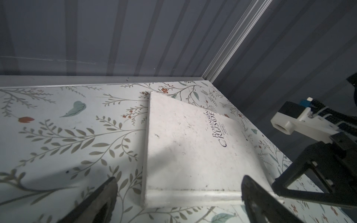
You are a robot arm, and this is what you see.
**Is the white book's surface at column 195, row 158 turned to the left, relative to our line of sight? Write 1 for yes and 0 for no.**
0

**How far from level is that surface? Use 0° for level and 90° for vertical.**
0 deg

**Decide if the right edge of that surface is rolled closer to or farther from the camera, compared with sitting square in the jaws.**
farther

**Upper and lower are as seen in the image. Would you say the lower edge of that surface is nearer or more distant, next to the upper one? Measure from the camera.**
nearer

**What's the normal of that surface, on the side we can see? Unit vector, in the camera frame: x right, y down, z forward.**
x=0.47, y=-0.67, z=-0.57

